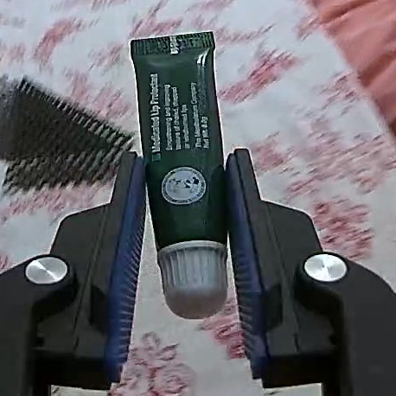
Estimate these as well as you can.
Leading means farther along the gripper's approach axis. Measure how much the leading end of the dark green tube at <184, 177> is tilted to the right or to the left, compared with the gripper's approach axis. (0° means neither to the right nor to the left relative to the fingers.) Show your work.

Ends: upper <170, 35>; lower <200, 318>
Axis, lower to upper (right, down, forward): (-0.10, -0.92, 0.38)
Fingers: (-0.02, -0.53, 0.85)
Result: Left by 7°.

